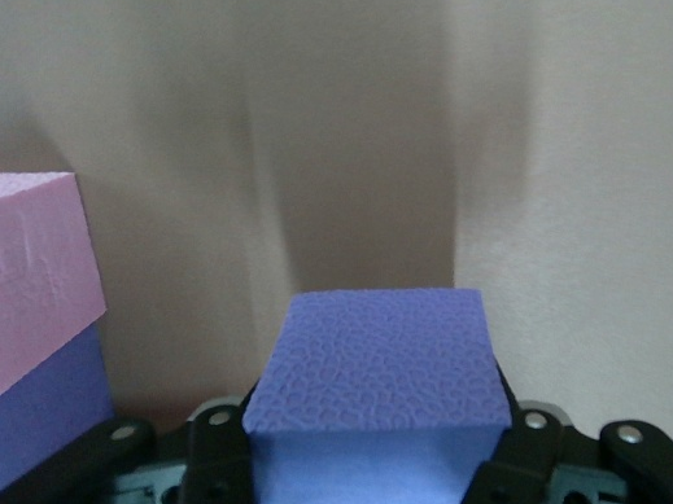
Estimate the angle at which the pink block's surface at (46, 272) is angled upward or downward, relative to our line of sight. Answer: down by 3 deg
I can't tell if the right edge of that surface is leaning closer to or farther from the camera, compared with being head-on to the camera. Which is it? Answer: farther
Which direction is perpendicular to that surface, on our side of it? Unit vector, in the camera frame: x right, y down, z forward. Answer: [0.98, 0.00, -0.21]
